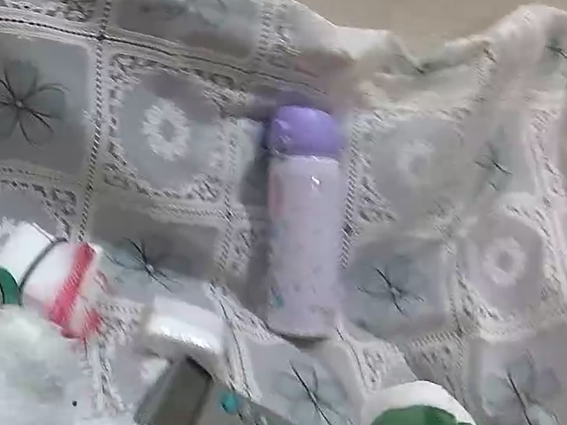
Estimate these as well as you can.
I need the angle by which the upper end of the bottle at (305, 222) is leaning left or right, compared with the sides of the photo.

0 degrees.

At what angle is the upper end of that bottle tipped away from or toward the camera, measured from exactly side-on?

Toward by 3 degrees.

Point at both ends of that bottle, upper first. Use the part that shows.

(301, 106) and (302, 338)

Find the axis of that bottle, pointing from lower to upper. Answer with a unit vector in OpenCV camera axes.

(0.01, -1.00, -0.04)

